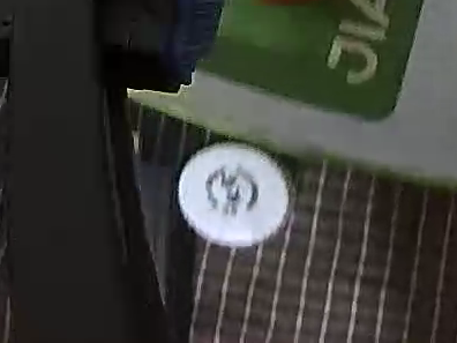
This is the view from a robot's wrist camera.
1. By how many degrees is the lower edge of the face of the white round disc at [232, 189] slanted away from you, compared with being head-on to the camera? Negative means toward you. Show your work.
Normal (right, down, forward): x=-0.24, y=0.00, z=-0.97
Result: 2
